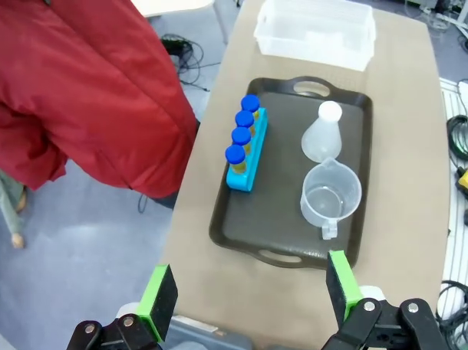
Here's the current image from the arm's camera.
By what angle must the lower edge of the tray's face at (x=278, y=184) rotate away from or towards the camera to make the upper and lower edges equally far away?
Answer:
Turn it away from the camera by 17 degrees.
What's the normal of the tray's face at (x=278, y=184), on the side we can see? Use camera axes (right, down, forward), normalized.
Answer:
x=-0.17, y=-0.33, z=-0.93
